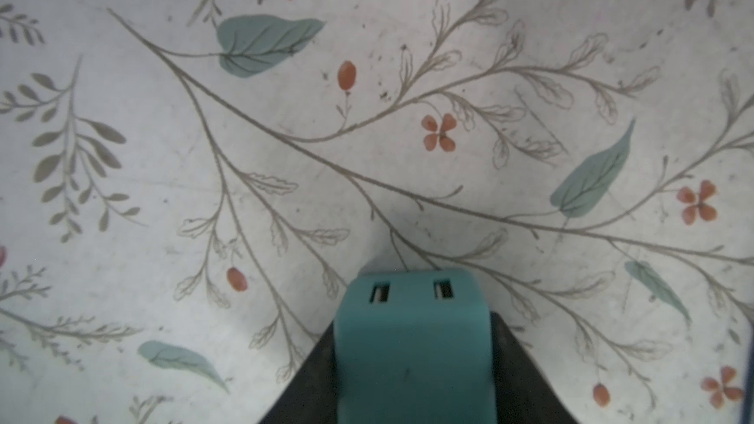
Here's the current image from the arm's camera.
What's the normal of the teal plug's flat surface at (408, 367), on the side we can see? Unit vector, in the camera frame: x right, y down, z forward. (-0.13, 0.10, -0.99)
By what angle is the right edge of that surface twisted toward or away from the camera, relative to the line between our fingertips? toward by 1°
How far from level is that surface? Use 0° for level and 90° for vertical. 8°
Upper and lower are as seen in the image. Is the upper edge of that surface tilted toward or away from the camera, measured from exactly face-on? toward
